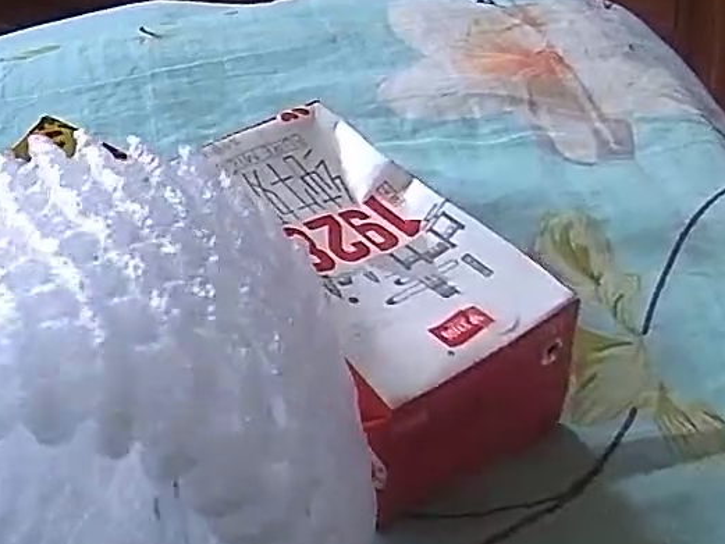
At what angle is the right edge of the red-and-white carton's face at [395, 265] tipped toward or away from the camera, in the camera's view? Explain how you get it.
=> Normal (right, down, forward): (-0.05, -0.76, -0.64)
Result: Toward the camera by 2°.
